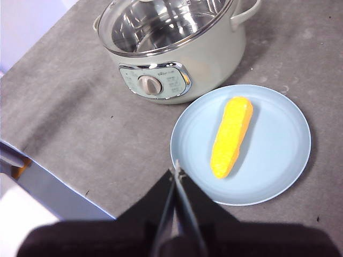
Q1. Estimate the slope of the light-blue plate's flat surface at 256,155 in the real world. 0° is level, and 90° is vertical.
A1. 0 deg

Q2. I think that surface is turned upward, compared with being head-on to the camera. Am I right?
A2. Yes

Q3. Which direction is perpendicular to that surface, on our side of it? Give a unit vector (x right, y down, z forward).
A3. [-0.33, -0.51, -0.80]

